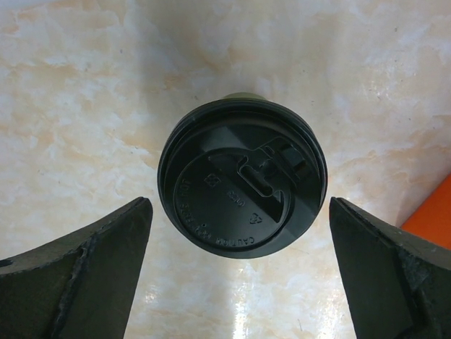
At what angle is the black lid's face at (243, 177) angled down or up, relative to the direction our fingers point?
up by 23 degrees
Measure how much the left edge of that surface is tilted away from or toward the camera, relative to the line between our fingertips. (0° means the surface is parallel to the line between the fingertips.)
away from the camera by 1 degree
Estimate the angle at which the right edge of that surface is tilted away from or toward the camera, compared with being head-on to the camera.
0 degrees
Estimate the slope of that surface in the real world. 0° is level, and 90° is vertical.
4 degrees
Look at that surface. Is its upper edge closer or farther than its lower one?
closer
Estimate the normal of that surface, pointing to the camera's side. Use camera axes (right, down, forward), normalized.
x=-0.05, y=0.46, z=-0.88
